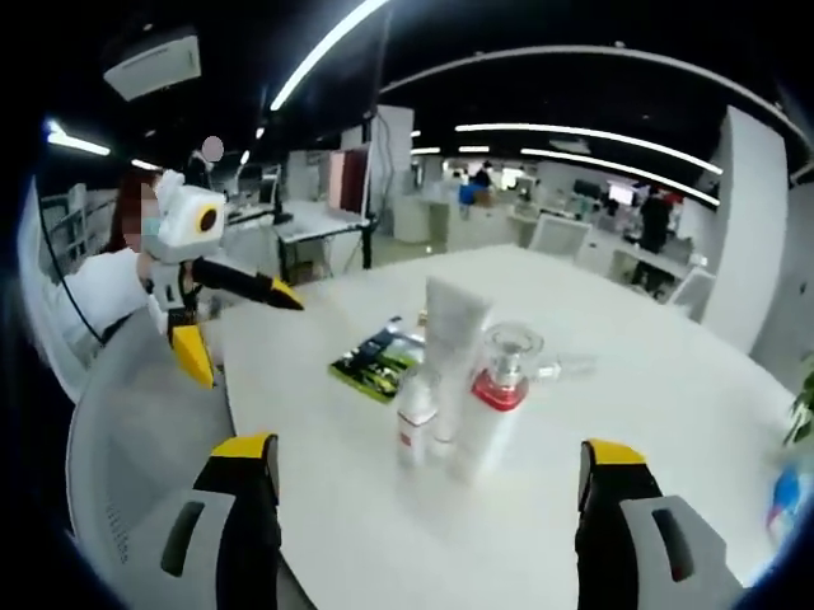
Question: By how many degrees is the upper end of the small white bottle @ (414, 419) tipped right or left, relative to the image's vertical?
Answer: Right by 2 degrees.

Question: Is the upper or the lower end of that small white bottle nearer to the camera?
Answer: Upper.

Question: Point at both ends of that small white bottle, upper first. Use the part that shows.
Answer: (416, 371) and (413, 466)

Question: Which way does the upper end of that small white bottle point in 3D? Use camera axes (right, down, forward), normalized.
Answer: [0.02, -0.93, -0.36]

